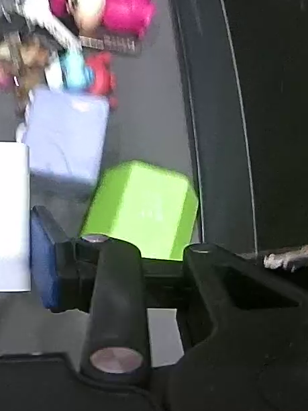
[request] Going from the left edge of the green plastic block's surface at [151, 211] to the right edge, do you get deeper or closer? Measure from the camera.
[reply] deeper
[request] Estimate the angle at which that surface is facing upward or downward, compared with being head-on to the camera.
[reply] upward by 2°
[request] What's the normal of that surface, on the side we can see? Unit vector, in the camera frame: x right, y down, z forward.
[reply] (0.30, -0.04, -0.95)
